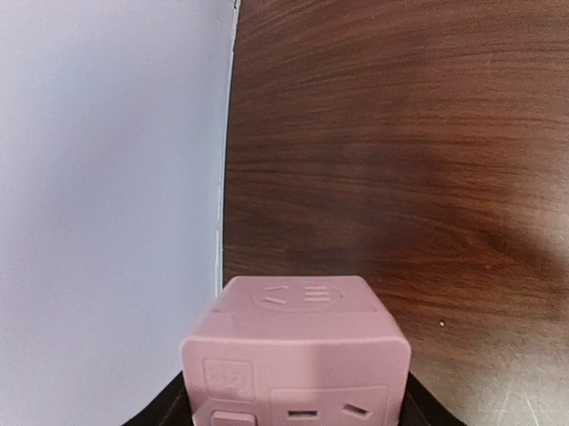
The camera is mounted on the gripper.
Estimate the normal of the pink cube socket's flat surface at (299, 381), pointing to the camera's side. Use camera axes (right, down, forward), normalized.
(-0.08, 0.00, -1.00)

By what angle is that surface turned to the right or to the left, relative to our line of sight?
to the left by 2°

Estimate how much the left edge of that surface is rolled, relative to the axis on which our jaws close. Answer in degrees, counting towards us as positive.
-2

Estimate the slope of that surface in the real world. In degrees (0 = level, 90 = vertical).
36°

